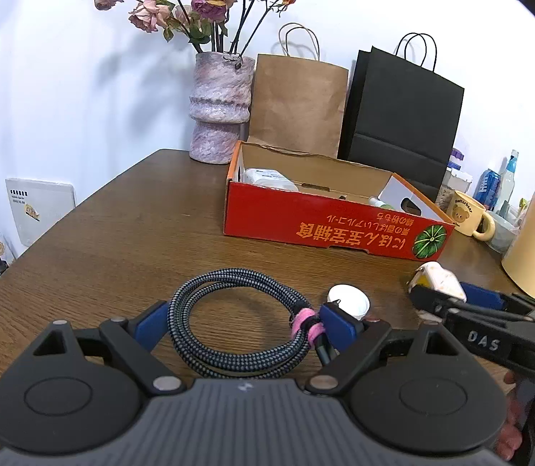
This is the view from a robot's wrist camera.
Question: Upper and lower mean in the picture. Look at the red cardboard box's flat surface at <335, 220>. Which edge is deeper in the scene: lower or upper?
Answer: the lower edge

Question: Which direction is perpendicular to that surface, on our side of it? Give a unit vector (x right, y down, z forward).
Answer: [0.03, 0.56, -0.83]

